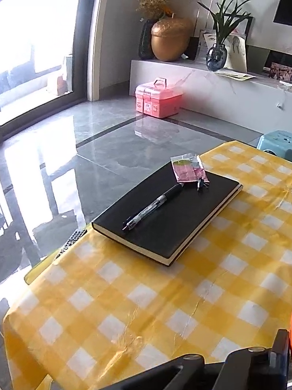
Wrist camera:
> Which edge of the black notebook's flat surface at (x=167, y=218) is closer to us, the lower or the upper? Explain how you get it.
Normal (right, down, forward): [-0.06, -0.81, -0.58]
Result: lower
